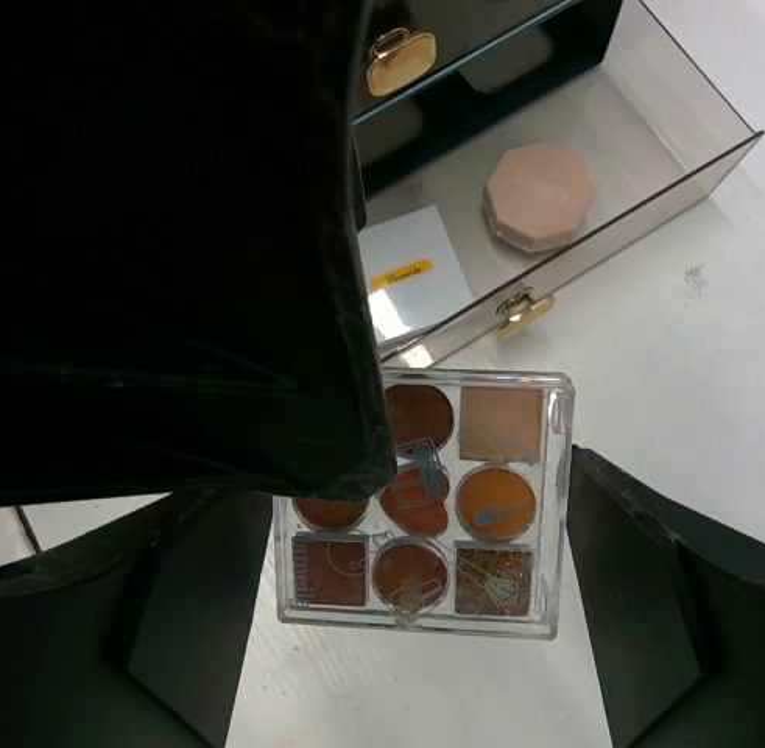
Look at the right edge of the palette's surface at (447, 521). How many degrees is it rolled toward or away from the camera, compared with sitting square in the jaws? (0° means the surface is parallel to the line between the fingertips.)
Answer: toward by 4°
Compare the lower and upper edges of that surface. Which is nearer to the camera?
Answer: upper
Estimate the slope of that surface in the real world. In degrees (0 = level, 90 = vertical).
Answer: 18°
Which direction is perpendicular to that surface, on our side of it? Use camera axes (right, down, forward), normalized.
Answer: (-0.15, 0.08, -0.99)
